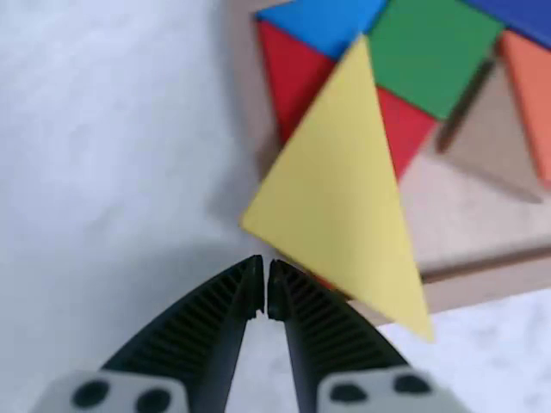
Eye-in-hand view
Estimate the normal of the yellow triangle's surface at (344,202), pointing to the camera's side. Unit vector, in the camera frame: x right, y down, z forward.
(-0.03, -0.01, -1.00)
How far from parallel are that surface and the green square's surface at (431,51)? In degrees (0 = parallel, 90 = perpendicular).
6 degrees
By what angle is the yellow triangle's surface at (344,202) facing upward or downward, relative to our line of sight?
1 degree upward
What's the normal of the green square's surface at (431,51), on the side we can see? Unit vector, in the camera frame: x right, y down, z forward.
(-0.13, -0.01, -0.99)
